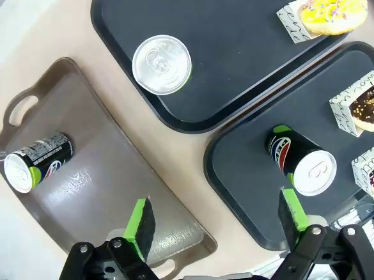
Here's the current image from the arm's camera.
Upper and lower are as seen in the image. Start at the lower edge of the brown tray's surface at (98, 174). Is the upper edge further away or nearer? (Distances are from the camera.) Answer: nearer
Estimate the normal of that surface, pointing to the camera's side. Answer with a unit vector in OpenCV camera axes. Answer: [-0.06, 0.30, -0.95]
